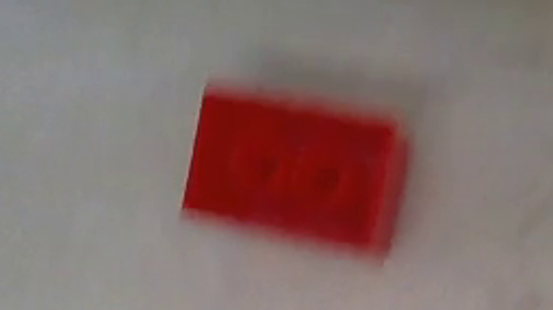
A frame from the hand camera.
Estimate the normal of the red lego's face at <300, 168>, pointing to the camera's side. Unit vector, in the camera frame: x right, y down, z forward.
(-0.34, -0.17, -0.93)
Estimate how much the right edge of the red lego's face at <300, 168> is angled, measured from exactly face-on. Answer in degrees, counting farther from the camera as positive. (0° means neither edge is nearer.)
-19
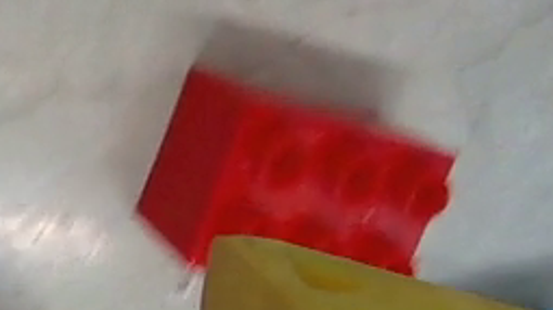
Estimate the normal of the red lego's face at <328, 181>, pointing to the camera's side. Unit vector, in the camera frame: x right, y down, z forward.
(0.57, 0.38, -0.73)
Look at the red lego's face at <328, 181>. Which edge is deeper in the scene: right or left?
right
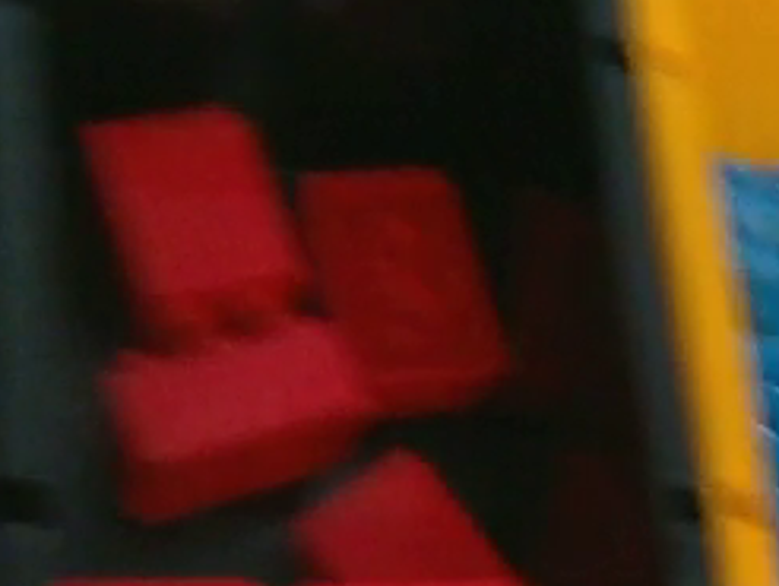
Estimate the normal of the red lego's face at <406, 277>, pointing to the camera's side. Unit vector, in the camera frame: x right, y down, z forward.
(0.20, -0.48, -0.86)
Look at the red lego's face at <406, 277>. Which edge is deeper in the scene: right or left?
right
